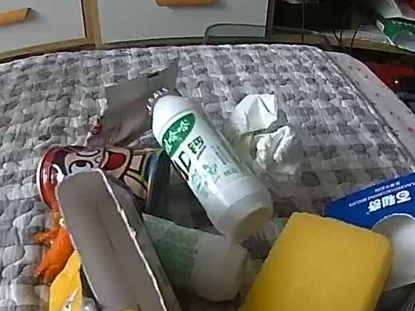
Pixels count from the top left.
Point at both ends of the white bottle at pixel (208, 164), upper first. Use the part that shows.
(159, 98) and (255, 231)
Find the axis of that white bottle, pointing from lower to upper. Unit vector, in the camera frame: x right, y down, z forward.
[-0.50, -0.70, 0.51]
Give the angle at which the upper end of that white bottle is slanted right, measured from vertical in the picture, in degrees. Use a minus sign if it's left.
-36
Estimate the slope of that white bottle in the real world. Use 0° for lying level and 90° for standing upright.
15 degrees
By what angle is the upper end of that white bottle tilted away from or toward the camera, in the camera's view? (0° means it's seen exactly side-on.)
31 degrees away from the camera
